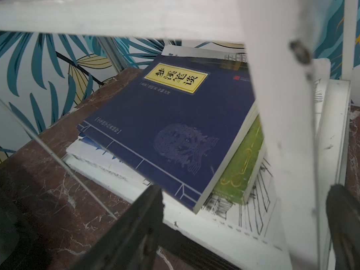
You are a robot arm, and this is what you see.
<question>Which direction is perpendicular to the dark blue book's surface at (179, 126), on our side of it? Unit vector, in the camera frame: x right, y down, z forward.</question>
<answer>[-0.41, -0.60, -0.68]</answer>
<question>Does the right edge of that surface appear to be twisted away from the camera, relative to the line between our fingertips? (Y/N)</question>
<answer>N</answer>
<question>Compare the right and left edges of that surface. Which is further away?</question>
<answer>The left edge.</answer>
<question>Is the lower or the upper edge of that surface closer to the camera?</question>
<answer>The lower edge.</answer>
